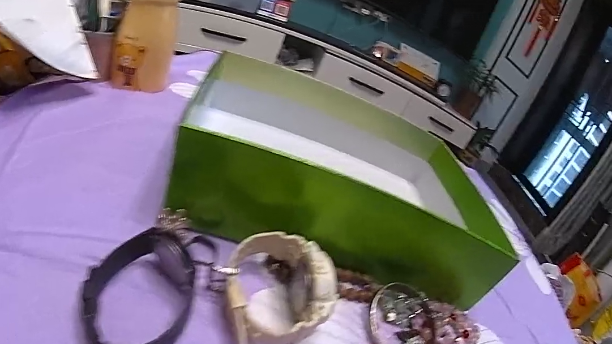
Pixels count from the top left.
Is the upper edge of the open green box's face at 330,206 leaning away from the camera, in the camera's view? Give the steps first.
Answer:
Normal (right, down, forward): (0.05, 0.52, -0.85)
Result: No.
